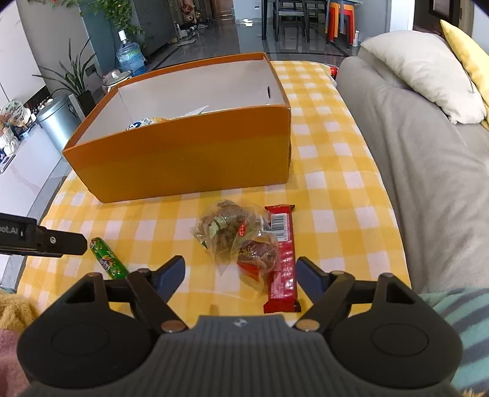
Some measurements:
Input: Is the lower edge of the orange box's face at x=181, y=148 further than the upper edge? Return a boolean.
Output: true
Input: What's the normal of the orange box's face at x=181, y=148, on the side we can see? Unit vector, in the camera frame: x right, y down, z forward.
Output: (0.04, 0.78, -0.63)
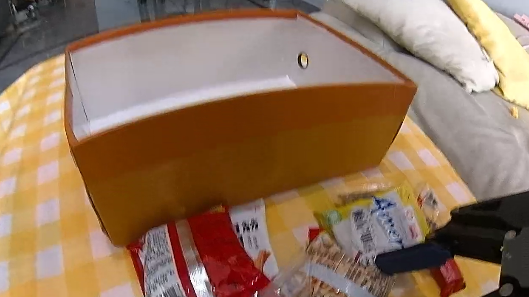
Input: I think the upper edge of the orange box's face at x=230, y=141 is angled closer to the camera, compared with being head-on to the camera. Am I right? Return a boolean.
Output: true
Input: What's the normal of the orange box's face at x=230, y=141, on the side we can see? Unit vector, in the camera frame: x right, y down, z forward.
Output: (0.46, 0.60, -0.65)
